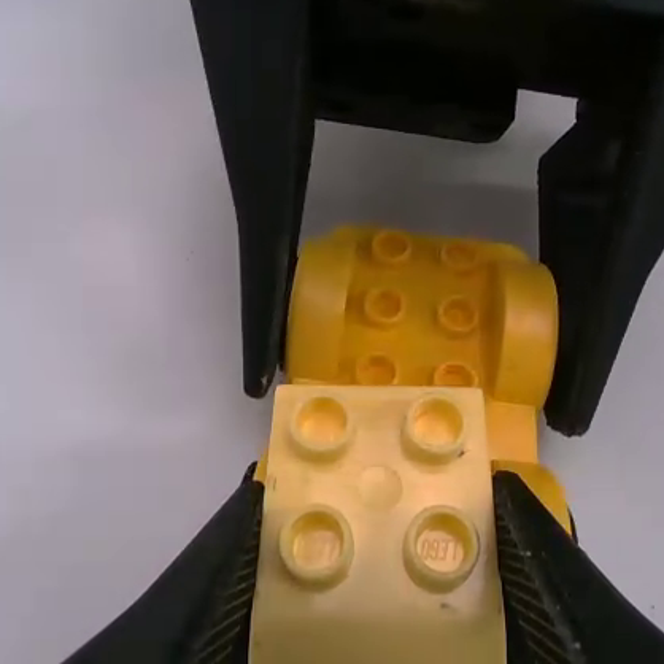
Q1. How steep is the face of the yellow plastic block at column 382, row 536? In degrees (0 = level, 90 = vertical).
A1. 3 degrees

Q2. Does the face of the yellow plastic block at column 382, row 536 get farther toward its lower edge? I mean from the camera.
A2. no

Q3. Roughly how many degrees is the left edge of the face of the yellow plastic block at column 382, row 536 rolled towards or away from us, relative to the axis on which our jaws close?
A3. towards us by 2 degrees

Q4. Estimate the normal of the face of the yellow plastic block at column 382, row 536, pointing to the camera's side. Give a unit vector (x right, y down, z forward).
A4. x=-0.04, y=-0.49, z=-0.87

